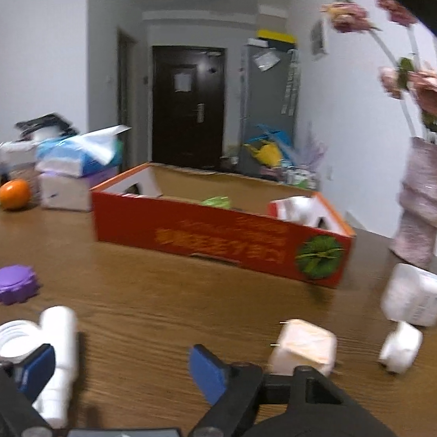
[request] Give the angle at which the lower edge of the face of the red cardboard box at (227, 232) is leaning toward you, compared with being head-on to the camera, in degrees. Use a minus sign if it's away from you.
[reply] -24
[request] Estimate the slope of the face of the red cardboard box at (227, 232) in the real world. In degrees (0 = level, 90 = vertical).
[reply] 88°.
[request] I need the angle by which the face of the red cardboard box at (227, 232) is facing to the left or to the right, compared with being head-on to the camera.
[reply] 5° to the left.
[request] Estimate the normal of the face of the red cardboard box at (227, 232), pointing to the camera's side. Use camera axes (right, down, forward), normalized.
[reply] [-0.11, 0.36, -0.93]
